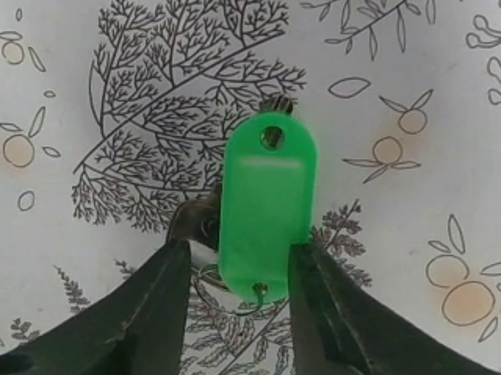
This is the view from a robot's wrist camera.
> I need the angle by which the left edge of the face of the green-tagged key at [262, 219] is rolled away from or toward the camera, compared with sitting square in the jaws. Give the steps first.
Normal (right, down, forward): x=-0.05, y=0.27, z=-0.96
Line between the fingertips: x=1.00, y=0.00, z=0.01
Result: 3 degrees away
